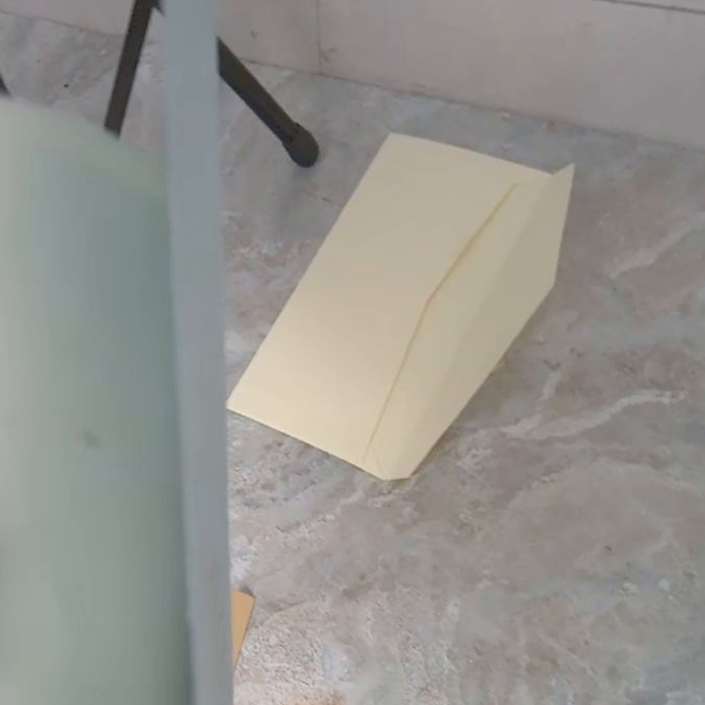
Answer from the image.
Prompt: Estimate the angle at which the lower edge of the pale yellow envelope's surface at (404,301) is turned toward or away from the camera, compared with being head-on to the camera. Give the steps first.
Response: Normal (right, down, forward): [-0.05, -0.58, -0.81]
Result: 39° toward

